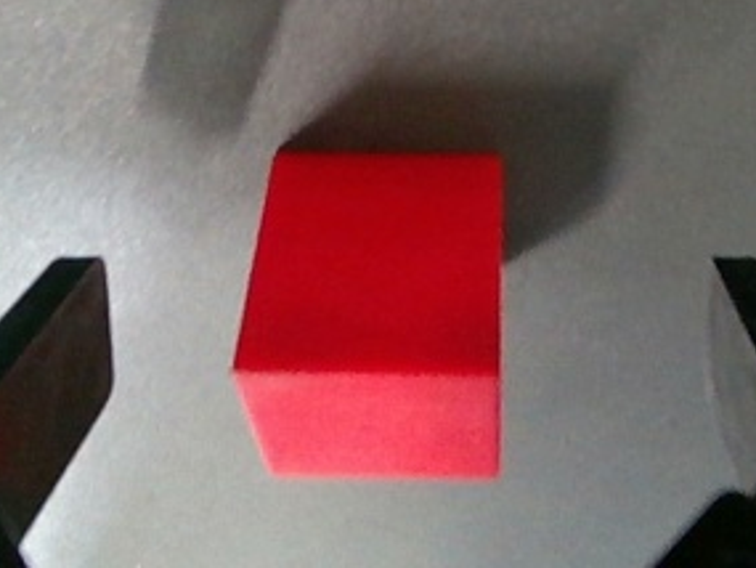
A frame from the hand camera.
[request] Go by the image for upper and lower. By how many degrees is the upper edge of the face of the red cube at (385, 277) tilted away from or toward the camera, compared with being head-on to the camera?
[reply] Away from the camera by 34 degrees.
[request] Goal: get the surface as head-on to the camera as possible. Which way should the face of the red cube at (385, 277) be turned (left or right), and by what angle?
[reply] Turn it right by 6 degrees.
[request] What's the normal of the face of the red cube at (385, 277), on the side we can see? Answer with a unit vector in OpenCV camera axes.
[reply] [-0.09, -0.55, -0.83]
